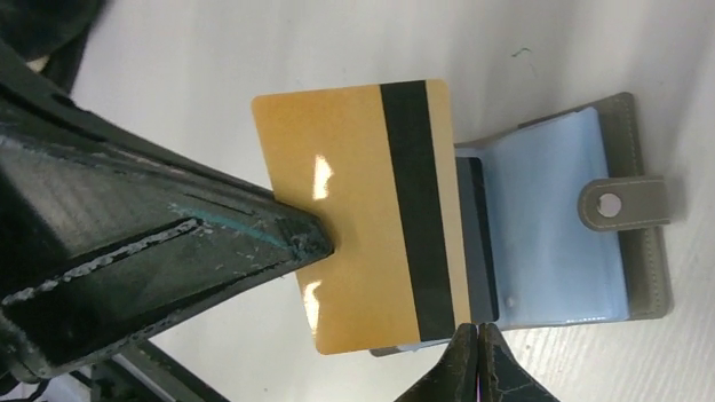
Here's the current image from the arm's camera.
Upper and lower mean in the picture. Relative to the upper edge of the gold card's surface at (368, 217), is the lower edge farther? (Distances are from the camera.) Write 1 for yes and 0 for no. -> 1
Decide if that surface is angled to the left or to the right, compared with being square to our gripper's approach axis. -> To the right.
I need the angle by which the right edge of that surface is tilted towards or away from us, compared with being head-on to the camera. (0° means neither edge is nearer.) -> Towards us by 5 degrees.
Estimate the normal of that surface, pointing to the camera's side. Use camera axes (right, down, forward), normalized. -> (-0.10, 0.26, -0.96)
